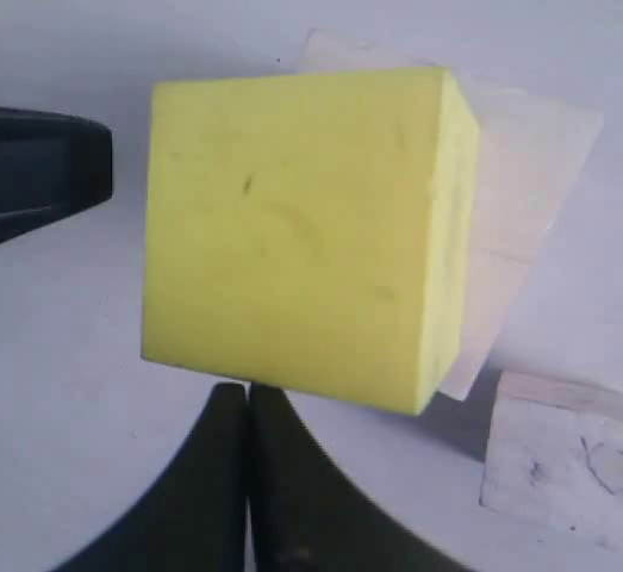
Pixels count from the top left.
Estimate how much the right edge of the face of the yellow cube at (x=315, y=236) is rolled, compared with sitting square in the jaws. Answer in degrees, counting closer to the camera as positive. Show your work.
Normal (right, down, forward): x=-0.29, y=0.07, z=-0.95
Line between the fingertips: x=0.99, y=0.02, z=0.14
Result: 25
